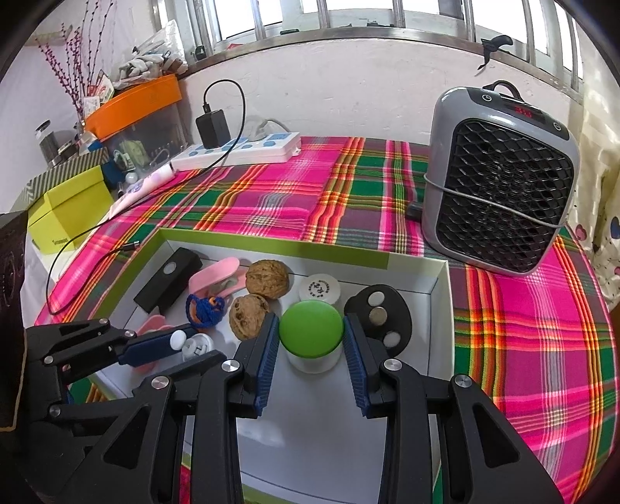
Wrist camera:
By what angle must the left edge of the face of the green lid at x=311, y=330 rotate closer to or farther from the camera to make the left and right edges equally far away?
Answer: turn it closer to the camera by 7 degrees
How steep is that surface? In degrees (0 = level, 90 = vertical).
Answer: 4 degrees
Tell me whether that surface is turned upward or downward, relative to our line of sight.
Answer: upward
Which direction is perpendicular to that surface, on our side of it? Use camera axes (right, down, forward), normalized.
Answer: (-0.12, -0.66, -0.75)
